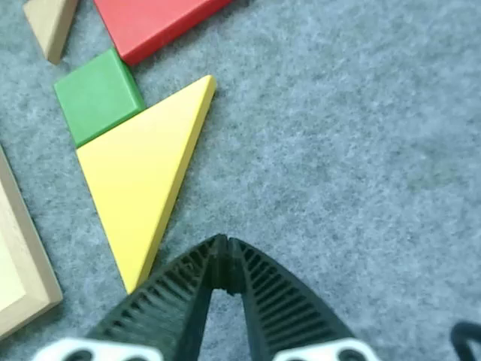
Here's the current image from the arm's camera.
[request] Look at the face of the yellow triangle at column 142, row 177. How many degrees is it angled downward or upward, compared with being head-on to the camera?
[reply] Up by 8 degrees.
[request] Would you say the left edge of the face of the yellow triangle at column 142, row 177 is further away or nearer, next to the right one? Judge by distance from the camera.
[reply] Further away.
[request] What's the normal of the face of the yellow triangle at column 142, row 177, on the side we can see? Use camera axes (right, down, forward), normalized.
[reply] x=-0.25, y=-0.11, z=-0.96
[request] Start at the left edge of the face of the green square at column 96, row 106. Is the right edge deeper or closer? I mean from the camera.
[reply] Closer.
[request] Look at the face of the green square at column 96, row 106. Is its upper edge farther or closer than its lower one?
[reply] Farther.
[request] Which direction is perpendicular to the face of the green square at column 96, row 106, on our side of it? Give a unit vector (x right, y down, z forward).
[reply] x=-0.28, y=-0.21, z=-0.94
